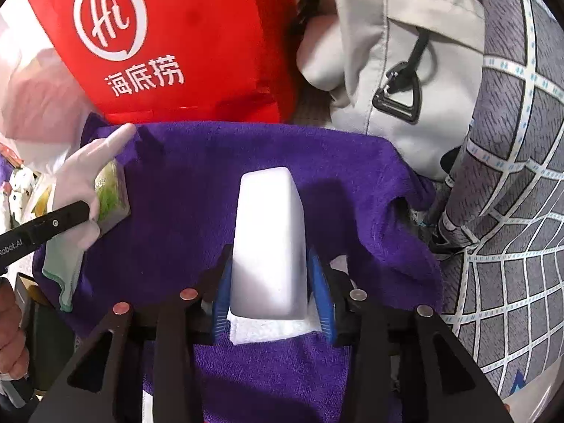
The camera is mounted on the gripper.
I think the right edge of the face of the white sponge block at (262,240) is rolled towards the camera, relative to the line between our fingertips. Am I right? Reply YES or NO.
YES
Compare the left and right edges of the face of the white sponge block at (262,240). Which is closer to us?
The right edge
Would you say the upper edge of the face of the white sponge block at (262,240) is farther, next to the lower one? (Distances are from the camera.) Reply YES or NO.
YES
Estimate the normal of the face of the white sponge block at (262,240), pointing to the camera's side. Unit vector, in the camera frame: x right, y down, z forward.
x=-0.18, y=-0.44, z=-0.88
